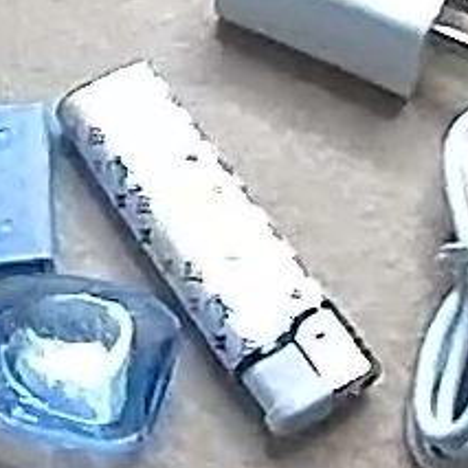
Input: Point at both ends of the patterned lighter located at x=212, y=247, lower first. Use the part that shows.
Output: x=334, y=417 and x=89, y=76
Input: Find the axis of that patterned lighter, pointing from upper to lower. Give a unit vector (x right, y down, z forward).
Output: (0.54, 0.74, -0.40)
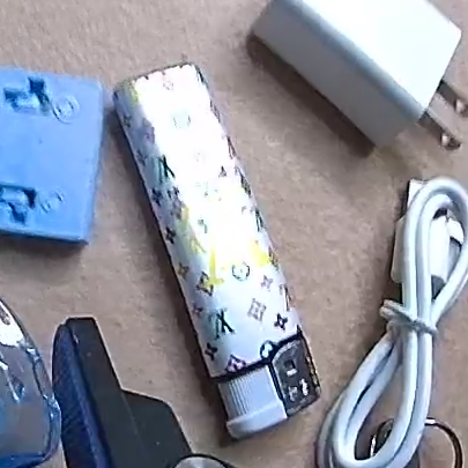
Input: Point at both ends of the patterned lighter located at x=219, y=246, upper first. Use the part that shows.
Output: x=151, y=68 and x=276, y=427
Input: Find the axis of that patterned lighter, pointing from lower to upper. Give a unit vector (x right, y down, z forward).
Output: (-0.35, -0.93, 0.08)
